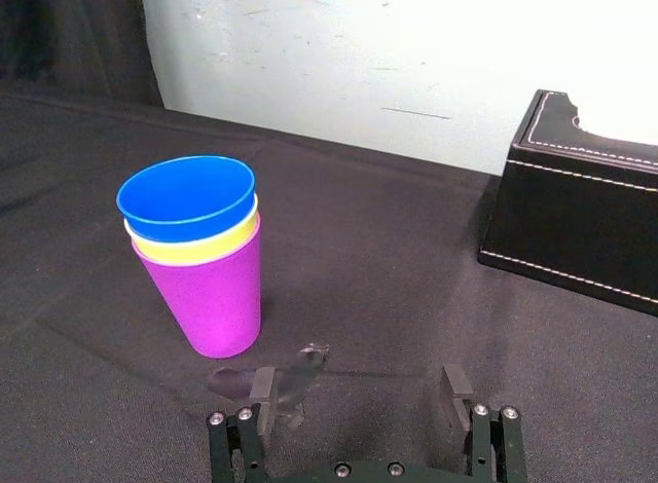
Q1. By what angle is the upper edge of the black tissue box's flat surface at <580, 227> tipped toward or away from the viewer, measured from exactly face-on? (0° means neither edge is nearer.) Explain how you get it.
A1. Normal (right, down, forward): [-0.49, 0.54, -0.68]
Result: 31° toward

